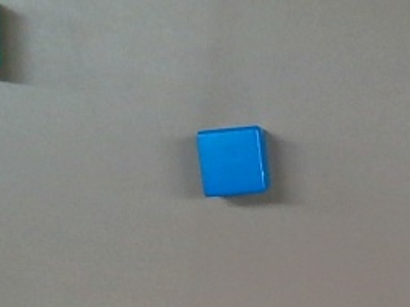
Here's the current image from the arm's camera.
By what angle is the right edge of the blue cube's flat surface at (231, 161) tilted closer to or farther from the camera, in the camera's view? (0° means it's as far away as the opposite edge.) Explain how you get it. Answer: Normal (right, down, forward): [-0.21, 0.04, -0.98]
Result: 10° closer.
